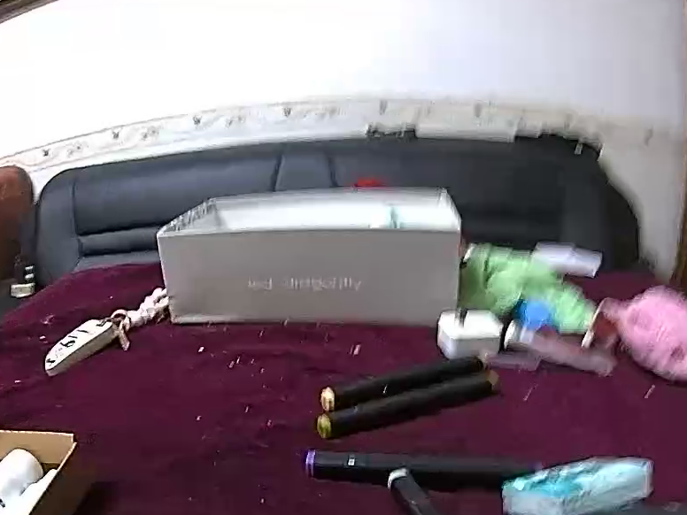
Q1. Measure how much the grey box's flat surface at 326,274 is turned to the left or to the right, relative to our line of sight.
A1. left by 7°

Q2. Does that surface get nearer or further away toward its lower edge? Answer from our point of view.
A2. further away

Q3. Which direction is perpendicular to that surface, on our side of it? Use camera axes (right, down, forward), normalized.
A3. x=-0.09, y=0.31, z=-0.95

